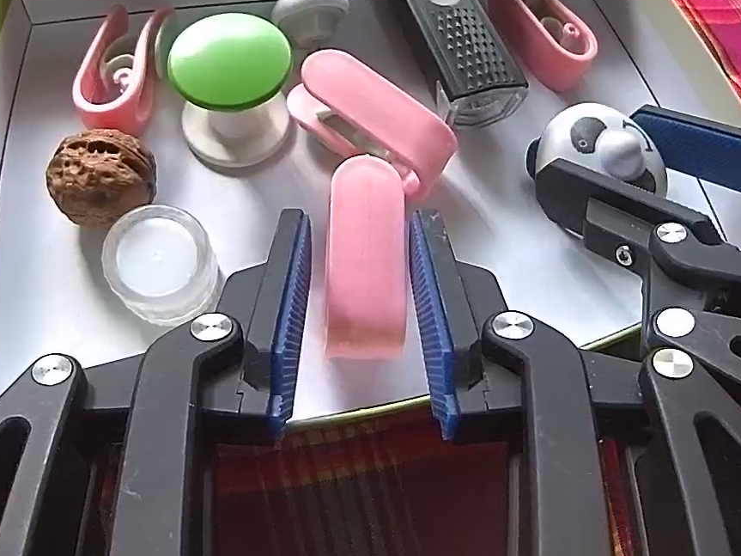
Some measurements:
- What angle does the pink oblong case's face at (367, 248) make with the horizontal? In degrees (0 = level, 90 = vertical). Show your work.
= Normal (right, down, forward): (0.11, -0.21, -0.97)
Up: (0.14, -0.31, -0.94)
Result: 6 deg
